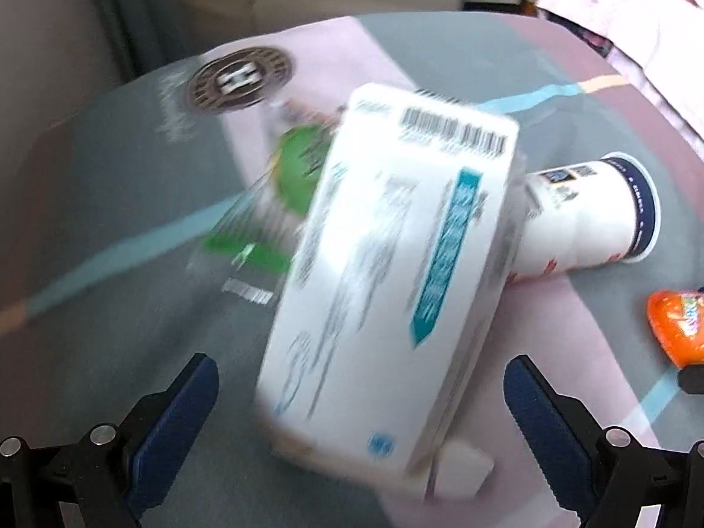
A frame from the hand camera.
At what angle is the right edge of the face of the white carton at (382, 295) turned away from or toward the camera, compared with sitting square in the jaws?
11° toward the camera
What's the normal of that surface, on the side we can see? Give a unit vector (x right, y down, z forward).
x=-0.19, y=-0.04, z=-0.98
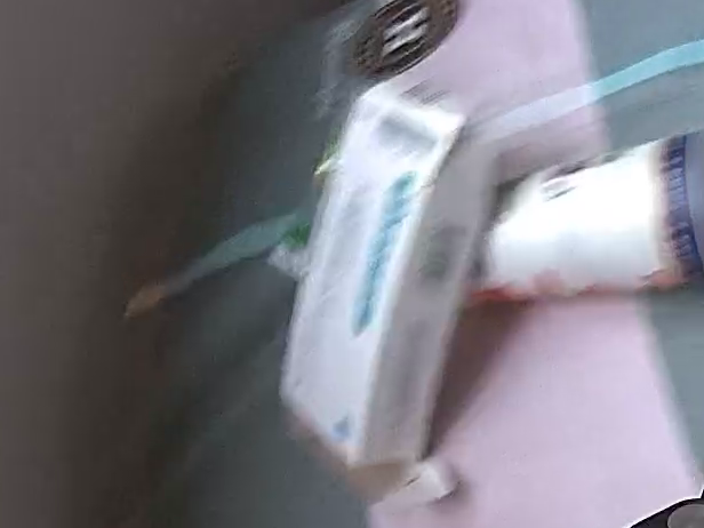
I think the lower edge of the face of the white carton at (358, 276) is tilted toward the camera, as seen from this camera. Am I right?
yes
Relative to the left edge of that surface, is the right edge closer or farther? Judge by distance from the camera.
closer
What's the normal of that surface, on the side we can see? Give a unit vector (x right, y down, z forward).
x=-0.79, y=-0.12, z=-0.60
